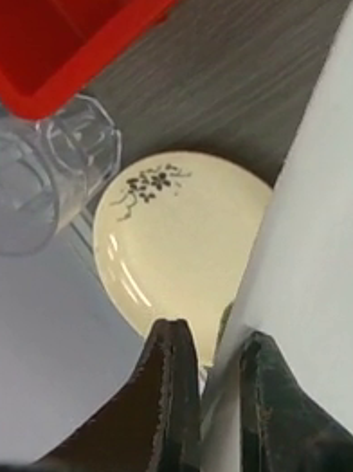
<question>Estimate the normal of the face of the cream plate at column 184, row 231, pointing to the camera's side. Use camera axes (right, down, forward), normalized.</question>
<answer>x=-0.46, y=0.39, z=-0.80</answer>
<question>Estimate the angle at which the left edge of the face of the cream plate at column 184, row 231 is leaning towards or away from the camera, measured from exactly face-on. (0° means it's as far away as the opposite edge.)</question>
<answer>Away by 29 degrees</answer>
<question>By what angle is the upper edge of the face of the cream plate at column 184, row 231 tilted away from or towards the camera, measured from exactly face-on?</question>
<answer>Towards by 26 degrees</answer>
